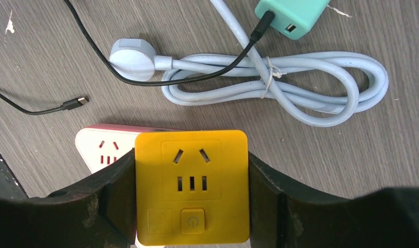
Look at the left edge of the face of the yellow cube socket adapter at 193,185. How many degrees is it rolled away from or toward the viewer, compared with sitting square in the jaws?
toward by 1 degree
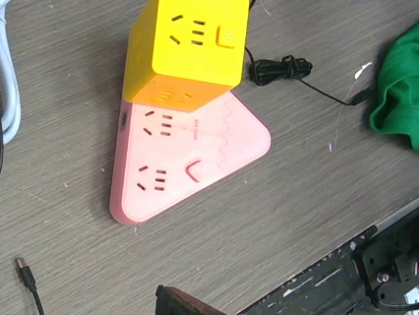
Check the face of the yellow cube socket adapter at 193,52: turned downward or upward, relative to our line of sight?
up
